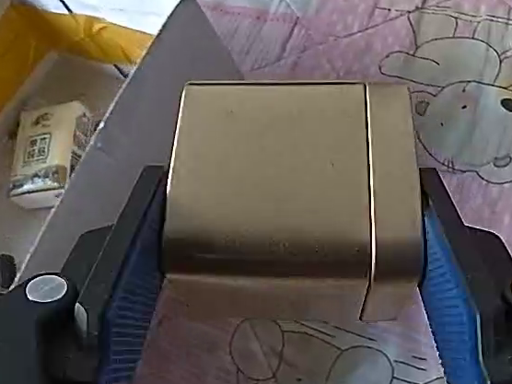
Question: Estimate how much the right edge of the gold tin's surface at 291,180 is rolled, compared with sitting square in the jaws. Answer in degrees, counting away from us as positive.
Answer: -4

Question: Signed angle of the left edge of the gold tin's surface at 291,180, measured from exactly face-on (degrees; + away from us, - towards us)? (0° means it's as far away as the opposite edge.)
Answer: 4

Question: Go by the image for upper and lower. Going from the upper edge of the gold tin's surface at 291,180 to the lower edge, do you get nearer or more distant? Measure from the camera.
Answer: Nearer

